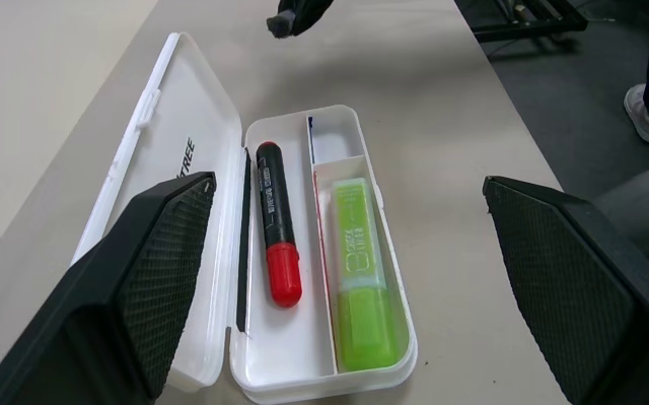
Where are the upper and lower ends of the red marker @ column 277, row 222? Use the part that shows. column 268, row 141 and column 287, row 307
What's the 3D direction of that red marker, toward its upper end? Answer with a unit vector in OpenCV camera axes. (-0.17, -0.75, 0.63)
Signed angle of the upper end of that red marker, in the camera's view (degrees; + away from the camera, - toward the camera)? 40
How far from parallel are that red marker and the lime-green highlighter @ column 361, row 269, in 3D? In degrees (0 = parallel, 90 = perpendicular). 8°
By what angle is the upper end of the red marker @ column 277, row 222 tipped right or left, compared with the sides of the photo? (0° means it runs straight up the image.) Left by 7°
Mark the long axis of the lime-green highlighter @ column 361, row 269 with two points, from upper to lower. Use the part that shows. column 351, row 179 and column 372, row 369
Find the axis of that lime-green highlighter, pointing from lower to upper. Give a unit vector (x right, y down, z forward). (-0.03, -0.75, 0.66)
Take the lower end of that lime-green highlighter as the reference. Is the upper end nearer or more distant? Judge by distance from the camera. More distant
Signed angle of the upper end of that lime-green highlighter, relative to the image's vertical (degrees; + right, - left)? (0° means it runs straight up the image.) -6
